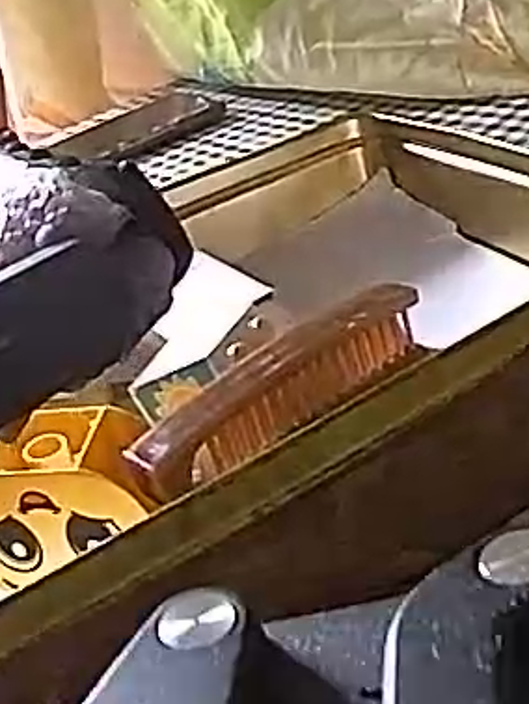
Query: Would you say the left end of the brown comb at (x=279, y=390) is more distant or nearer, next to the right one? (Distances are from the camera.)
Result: Nearer.
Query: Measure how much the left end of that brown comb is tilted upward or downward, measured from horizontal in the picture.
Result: Down by 32°.
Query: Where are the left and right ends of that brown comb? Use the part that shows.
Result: (x=139, y=479) and (x=421, y=300)
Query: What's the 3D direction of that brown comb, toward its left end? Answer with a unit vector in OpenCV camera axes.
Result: (-0.77, 0.45, -0.46)
